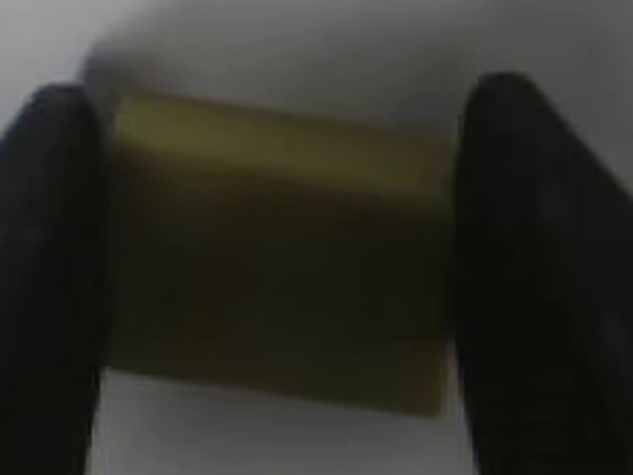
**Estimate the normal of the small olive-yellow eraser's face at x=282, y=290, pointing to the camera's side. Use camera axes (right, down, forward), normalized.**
(-0.01, 0.39, -0.92)

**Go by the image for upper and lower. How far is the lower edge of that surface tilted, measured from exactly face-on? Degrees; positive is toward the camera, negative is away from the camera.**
-25

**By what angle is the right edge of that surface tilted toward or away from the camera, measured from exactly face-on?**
2 deg toward.

